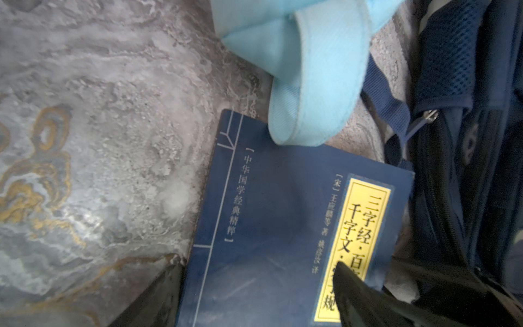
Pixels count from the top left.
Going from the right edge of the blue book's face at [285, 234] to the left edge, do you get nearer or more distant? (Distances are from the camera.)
Nearer.

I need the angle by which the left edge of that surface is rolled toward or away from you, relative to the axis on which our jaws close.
Toward by 16 degrees.

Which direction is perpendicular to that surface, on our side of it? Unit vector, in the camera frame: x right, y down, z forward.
[0.31, 0.05, -0.95]

